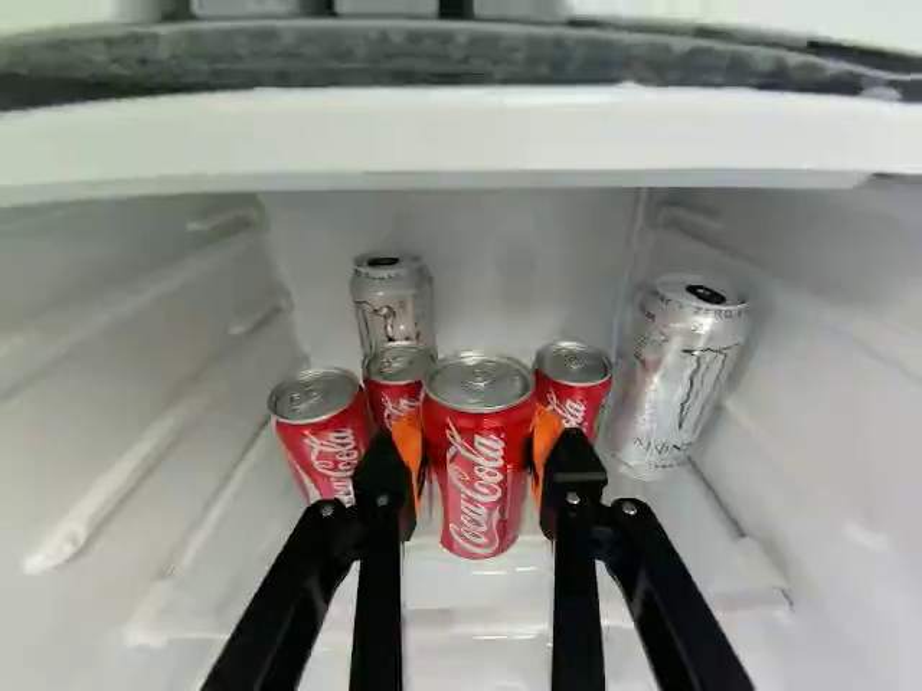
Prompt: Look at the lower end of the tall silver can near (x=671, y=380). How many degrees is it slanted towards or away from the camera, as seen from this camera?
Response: Away from the camera by 31°.

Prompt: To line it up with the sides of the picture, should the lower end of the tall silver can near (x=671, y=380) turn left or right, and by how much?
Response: Turn it right by 20°.

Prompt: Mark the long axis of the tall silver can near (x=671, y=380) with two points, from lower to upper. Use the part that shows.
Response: (x=635, y=477) and (x=708, y=277)

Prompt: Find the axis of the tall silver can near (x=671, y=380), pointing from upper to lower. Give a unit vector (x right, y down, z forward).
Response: x=0.01, y=0.88, z=0.48

